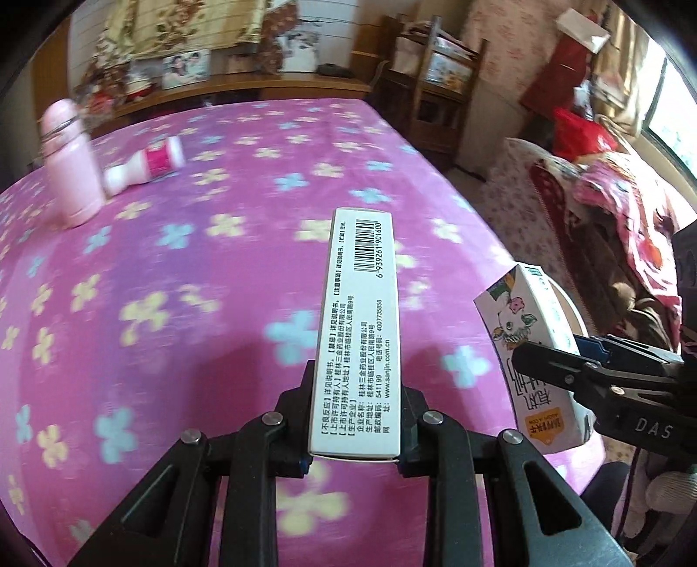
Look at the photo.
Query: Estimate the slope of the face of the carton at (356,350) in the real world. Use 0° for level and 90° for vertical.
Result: 8 deg
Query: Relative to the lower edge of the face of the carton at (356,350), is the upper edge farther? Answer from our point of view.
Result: yes
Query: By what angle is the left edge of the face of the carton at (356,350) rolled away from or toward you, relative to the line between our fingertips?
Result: toward by 2 deg
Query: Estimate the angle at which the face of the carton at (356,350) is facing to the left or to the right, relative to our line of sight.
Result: right by 5 deg
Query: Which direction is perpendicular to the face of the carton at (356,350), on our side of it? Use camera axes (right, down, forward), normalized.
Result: [0.06, -0.57, -0.82]
